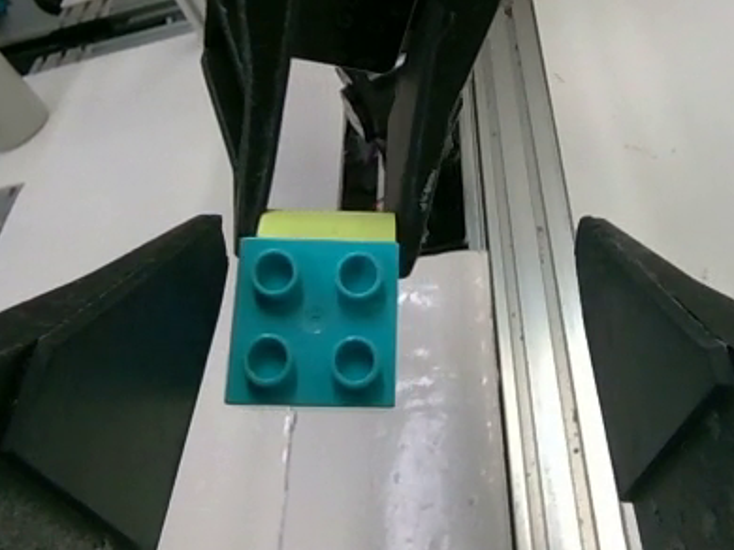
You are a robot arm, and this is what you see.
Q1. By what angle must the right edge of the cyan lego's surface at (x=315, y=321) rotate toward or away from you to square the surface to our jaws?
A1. turn it 6° toward me

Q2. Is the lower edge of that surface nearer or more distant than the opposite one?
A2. nearer

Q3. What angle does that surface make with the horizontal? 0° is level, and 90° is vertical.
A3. 27°

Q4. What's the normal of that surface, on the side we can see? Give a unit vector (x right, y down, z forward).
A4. x=0.02, y=-0.29, z=-0.96

